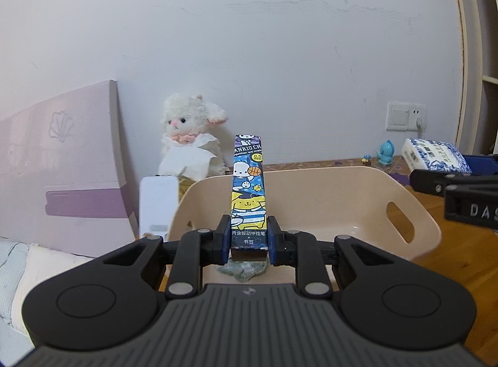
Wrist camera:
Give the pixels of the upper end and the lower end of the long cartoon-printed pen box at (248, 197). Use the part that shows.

(247, 134) and (249, 259)

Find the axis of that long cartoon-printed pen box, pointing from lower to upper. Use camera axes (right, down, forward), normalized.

[-0.02, -0.72, 0.70]

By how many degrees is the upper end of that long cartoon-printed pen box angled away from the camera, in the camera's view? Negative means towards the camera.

45

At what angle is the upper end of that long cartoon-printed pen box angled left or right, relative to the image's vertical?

1 deg left.

